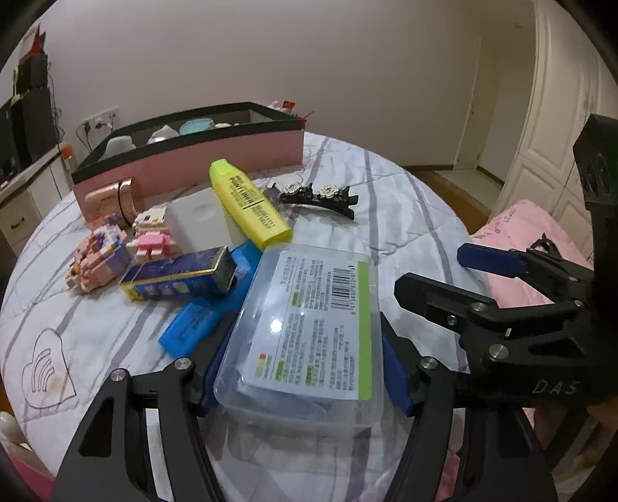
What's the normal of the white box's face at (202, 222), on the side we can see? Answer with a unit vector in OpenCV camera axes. (0.50, -0.48, -0.72)
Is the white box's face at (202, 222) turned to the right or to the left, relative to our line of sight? right
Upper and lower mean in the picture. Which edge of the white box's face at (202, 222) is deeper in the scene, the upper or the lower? upper
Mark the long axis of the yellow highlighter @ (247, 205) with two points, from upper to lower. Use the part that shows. (212, 162) and (282, 247)
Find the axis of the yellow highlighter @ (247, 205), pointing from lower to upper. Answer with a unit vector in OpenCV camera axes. (-0.61, -0.66, 0.44)
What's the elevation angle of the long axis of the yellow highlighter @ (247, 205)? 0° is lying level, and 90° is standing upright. 10 degrees
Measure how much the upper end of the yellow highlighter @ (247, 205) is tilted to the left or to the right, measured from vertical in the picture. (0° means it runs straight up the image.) 40 degrees left
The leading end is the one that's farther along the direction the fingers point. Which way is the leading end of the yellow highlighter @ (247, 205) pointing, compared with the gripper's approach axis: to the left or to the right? left
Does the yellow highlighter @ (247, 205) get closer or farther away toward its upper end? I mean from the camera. farther away
